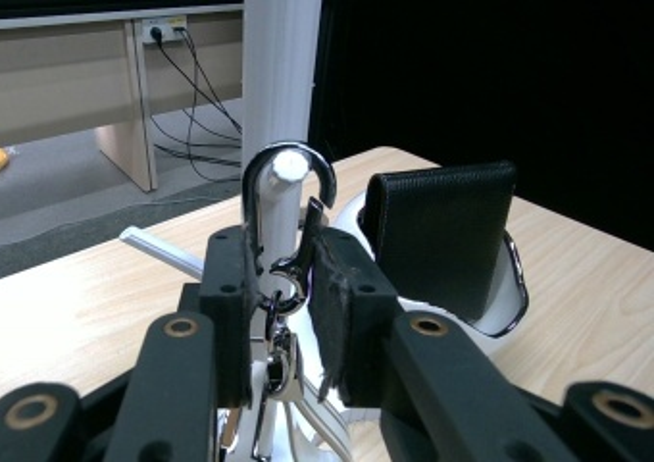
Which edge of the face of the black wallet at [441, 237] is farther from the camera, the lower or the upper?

lower

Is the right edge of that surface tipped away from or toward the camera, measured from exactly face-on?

away

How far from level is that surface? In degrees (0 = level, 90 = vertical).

75°

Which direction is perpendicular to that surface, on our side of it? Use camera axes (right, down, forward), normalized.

[0.43, 0.31, -0.85]

